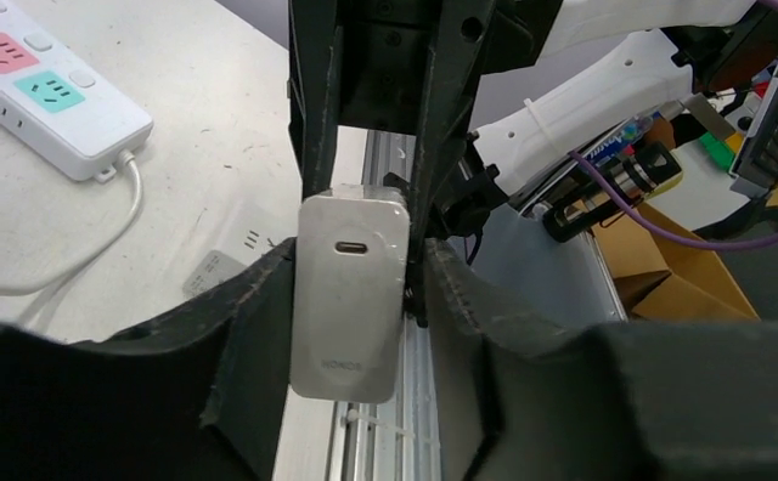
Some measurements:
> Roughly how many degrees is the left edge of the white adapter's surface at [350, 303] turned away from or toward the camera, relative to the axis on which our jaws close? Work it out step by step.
Normal (right, down, forward): (-0.04, 0.17, -0.98)
Line between the fingertips: (1.00, 0.00, 0.01)
Result: away from the camera by 3°
